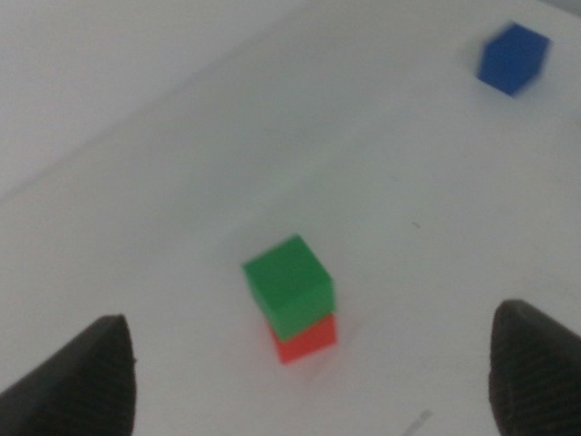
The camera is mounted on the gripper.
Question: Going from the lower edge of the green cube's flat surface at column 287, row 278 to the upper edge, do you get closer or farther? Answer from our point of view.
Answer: Farther

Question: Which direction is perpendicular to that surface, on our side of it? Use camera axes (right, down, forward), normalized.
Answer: (-0.12, -0.59, -0.80)

